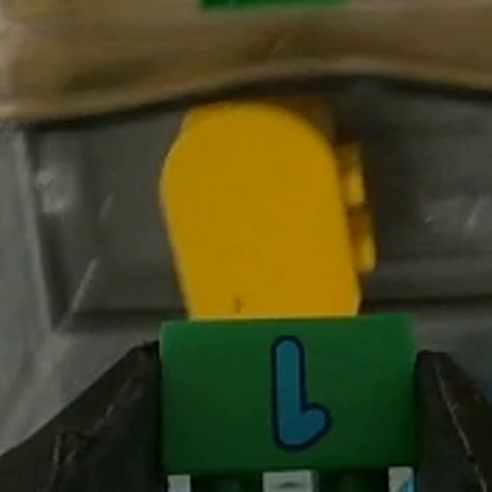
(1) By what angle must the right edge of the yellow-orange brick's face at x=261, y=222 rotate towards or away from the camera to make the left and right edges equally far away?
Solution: turn it 3° away from the camera
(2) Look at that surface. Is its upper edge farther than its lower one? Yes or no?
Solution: no
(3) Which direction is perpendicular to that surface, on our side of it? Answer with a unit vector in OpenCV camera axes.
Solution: (-0.07, 0.38, -0.92)
